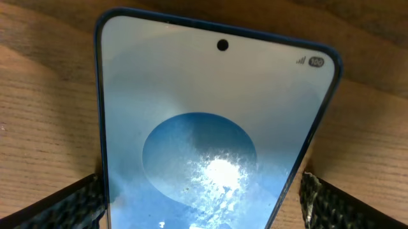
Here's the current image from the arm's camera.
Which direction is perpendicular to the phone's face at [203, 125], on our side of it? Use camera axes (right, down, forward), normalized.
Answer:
(-0.03, 0.43, -0.90)
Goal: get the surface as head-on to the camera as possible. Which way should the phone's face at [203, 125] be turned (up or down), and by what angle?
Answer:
Turn it up by 28°.
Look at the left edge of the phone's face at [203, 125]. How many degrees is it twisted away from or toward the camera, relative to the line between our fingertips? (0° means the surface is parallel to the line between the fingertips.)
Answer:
Away from the camera by 1°.
